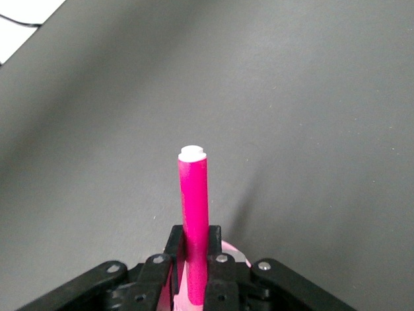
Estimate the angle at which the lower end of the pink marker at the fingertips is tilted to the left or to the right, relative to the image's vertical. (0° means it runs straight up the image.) to the right by 1 degree
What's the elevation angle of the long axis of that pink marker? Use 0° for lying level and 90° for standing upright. 37 degrees
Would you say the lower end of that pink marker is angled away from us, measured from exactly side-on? yes
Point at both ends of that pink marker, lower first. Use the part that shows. <197, 305> and <193, 145>
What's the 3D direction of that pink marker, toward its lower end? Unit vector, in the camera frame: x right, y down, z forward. (0.01, 0.95, 0.32)
